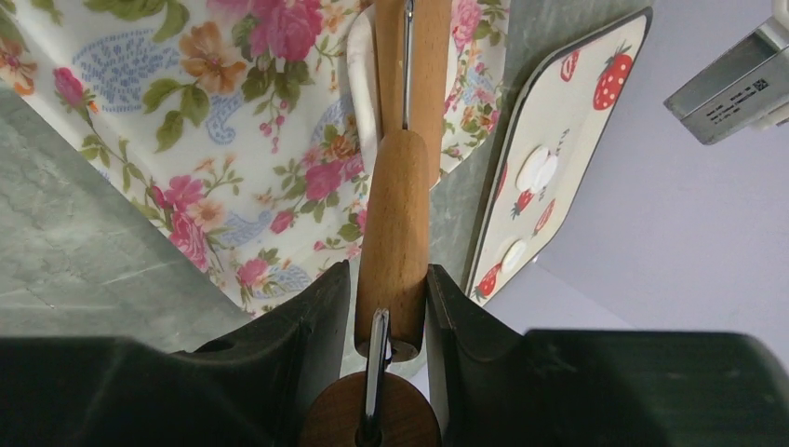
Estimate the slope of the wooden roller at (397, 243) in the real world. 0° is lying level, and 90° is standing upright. 43°
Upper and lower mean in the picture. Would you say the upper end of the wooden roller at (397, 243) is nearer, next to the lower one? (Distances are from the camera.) nope
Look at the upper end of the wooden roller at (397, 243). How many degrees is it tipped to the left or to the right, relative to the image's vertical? 3° to the right
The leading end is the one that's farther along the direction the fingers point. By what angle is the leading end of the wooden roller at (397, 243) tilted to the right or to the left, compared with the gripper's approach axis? 2° to the right
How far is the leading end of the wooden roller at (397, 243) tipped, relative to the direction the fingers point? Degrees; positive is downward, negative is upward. -4
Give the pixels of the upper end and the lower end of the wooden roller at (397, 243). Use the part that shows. (402, 129) and (392, 360)
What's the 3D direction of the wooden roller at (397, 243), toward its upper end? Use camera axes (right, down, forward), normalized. (0.04, -0.81, 0.58)
